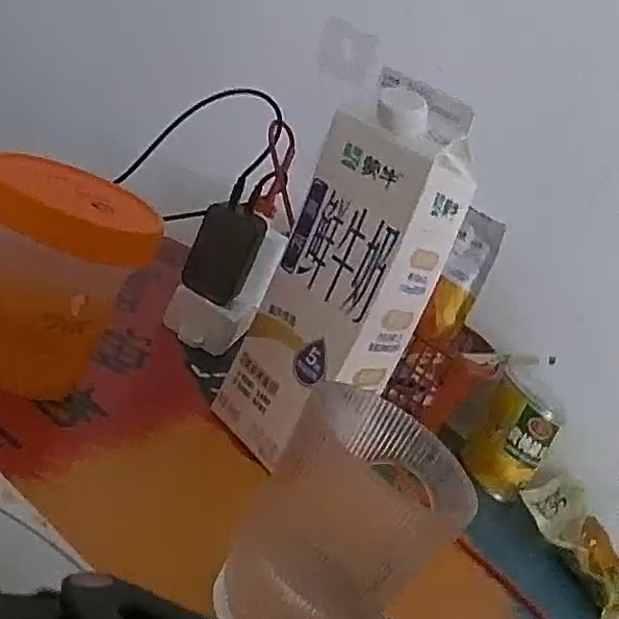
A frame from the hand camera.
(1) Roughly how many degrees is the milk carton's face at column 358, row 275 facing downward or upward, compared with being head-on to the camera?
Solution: Up by 4 deg.
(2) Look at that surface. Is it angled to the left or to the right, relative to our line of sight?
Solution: Left.
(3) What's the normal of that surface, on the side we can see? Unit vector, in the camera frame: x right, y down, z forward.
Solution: x=-0.55, y=-0.04, z=-0.83
